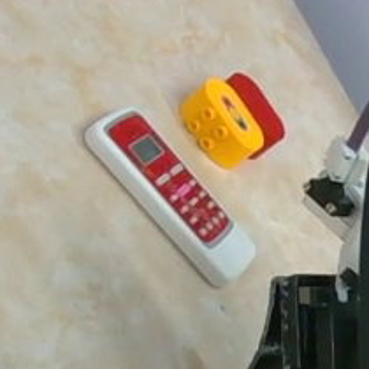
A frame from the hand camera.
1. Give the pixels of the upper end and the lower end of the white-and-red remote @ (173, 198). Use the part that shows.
(102, 117) and (240, 273)
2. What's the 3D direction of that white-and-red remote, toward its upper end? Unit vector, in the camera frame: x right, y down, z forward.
(-0.64, -0.77, 0.02)
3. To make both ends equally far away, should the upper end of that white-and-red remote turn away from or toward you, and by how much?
turn it toward me by 1 deg
